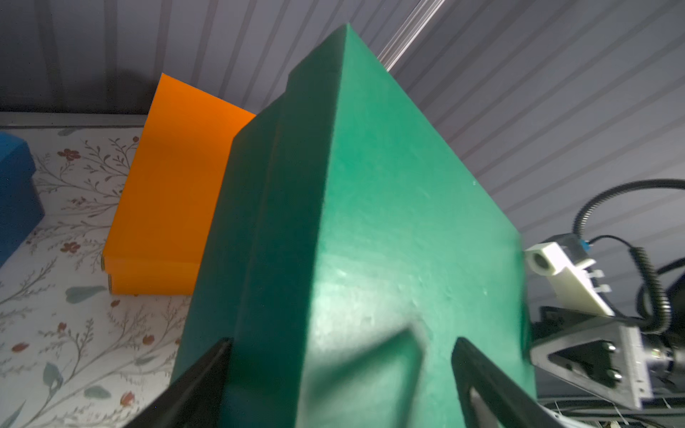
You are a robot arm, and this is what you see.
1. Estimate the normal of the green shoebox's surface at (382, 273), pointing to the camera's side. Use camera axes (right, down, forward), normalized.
(0.70, -0.12, -0.70)
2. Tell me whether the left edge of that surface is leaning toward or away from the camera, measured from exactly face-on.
Toward
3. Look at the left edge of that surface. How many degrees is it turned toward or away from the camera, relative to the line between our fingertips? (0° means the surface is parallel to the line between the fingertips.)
44° toward
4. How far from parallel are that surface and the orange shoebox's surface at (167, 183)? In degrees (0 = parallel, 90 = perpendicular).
21°
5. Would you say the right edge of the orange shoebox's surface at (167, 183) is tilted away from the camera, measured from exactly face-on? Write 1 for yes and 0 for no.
1
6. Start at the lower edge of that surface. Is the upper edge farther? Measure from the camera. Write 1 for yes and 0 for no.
1
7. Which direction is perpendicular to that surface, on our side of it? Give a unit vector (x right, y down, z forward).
(0.60, -0.47, -0.65)
